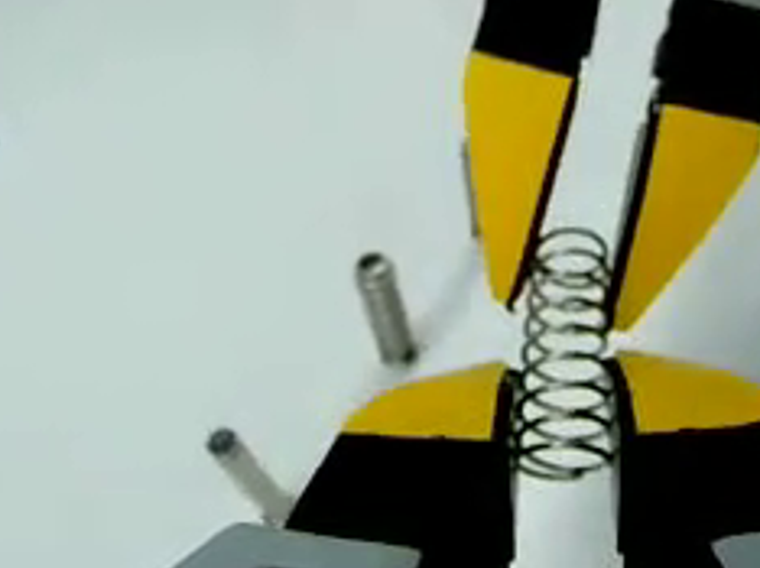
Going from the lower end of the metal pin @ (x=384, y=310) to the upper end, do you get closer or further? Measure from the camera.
closer

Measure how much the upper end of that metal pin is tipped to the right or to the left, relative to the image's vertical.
18° to the left

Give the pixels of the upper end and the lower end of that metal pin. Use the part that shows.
(x=367, y=254) and (x=403, y=366)

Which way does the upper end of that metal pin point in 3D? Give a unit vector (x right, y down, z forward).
[-0.19, -0.69, -0.70]

